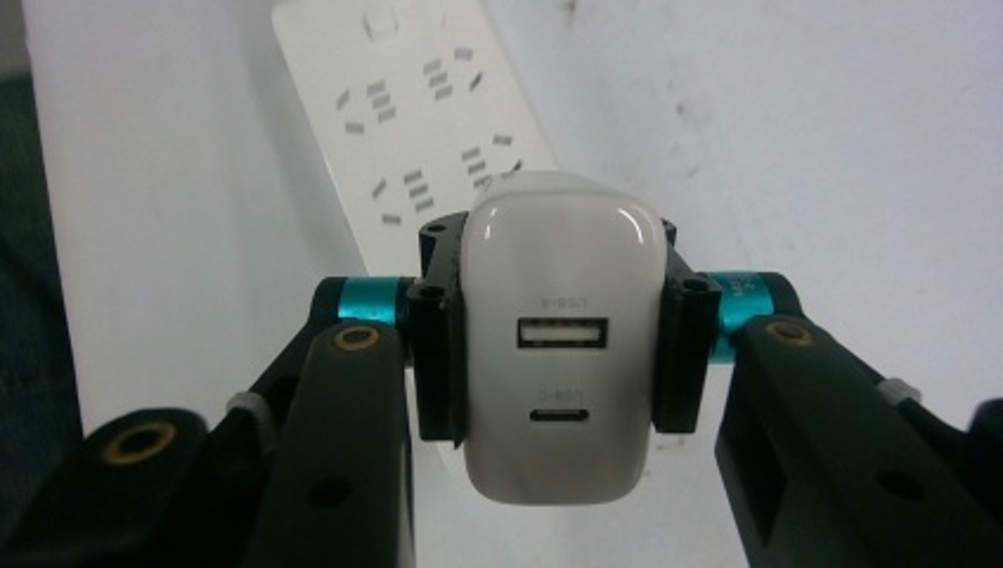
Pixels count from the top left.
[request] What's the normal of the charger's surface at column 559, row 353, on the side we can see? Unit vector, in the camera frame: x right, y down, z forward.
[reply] x=0.00, y=0.24, z=-0.97
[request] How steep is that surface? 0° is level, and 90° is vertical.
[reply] 24 degrees
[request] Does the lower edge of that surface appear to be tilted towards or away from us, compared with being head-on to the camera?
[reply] away
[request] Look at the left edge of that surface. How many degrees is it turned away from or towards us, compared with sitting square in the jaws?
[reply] 0 degrees
